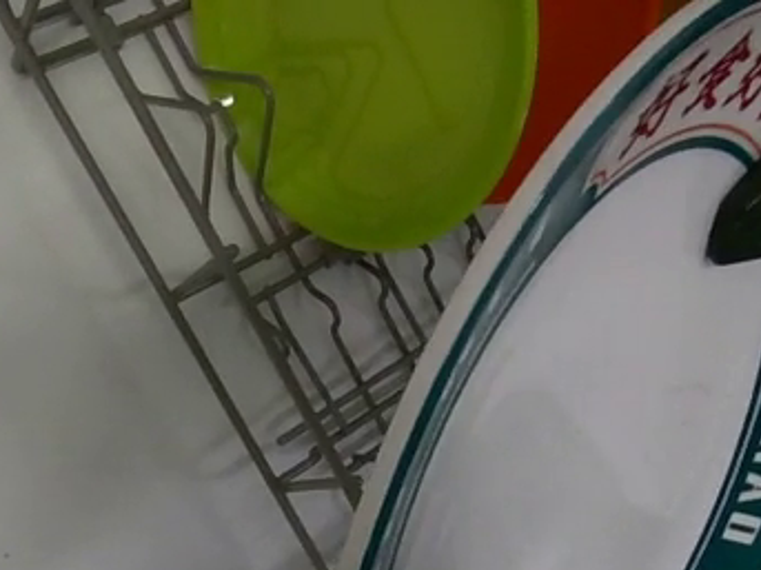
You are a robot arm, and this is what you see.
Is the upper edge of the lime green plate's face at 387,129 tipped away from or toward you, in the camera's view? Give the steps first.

Normal (right, down, forward): [-0.59, 0.28, -0.76]
Result: toward me

